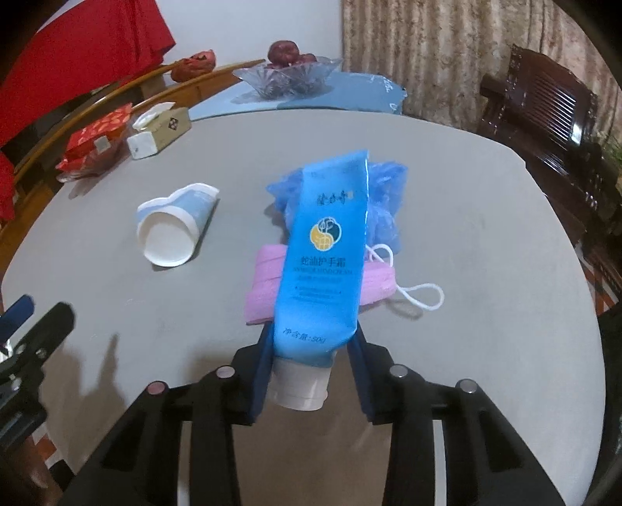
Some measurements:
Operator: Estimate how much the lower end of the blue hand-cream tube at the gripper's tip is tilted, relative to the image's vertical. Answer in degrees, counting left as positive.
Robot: 10
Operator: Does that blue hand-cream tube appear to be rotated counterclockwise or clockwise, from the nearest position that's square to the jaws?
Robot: clockwise
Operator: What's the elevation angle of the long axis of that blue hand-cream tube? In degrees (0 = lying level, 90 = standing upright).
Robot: 22 deg
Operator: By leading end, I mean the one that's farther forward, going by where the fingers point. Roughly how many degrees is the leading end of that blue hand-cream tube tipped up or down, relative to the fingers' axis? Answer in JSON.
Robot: {"direction": "up", "degrees": 62}
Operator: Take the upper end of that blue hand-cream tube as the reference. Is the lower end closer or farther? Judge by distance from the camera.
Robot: closer
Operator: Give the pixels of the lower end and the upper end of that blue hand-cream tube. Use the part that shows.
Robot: (296,409) and (341,146)
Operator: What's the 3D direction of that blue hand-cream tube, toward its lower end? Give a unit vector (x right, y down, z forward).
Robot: x=-0.17, y=0.95, z=-0.26
